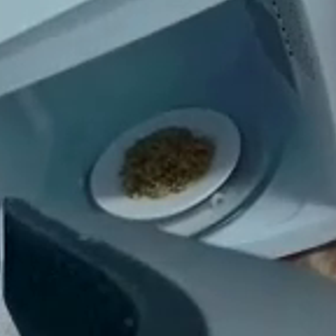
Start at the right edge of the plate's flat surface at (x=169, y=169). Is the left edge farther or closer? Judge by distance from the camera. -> Farther.
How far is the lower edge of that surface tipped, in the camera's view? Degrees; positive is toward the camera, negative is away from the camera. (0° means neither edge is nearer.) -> 43
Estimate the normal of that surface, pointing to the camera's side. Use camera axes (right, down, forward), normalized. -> [-0.35, -0.65, -0.68]
